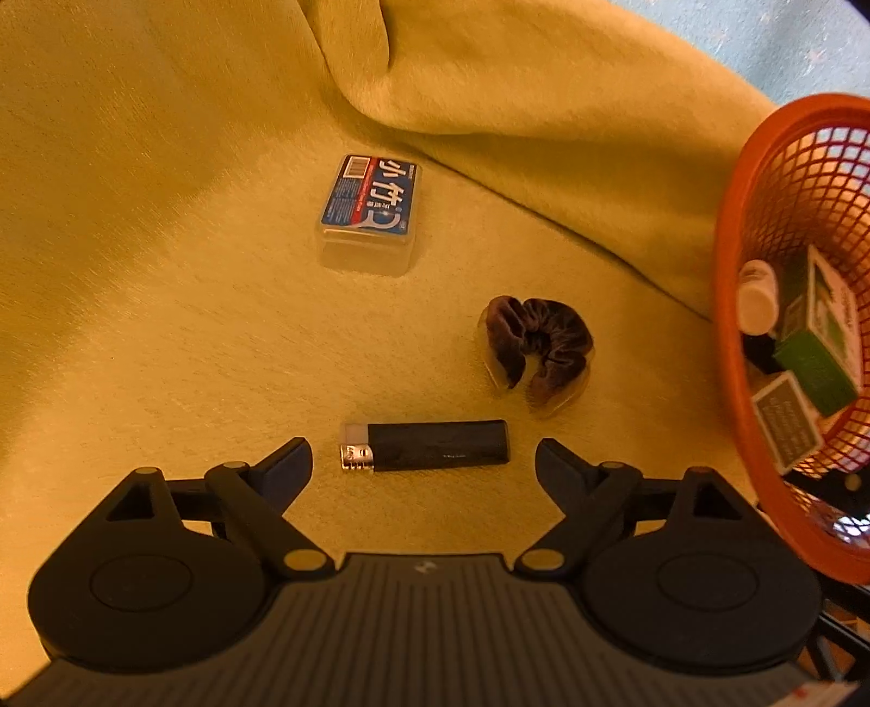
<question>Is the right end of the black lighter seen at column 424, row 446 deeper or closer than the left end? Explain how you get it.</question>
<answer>Ends: right column 508, row 442; left column 340, row 448
Axis, left to right (right, down, forward): x=0.98, y=0.00, z=0.20
Result: Deeper</answer>
